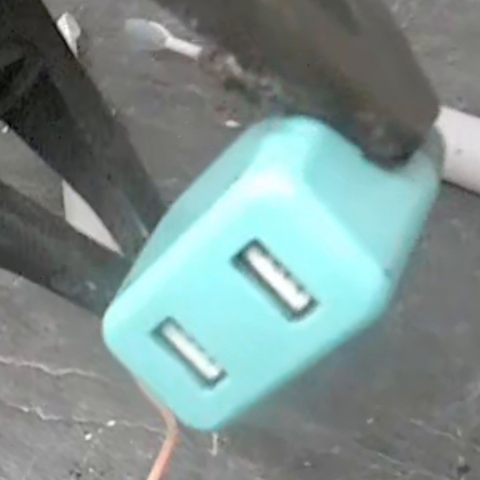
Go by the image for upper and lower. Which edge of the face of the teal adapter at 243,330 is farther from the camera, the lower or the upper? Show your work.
Normal (right, down, forward): [-0.29, 0.46, -0.84]
Result: lower
